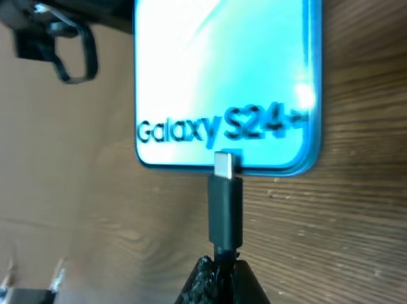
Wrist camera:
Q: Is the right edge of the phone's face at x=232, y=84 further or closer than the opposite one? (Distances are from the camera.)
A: Closer.
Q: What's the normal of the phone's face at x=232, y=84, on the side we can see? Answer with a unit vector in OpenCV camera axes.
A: x=-0.68, y=-0.03, z=-0.74
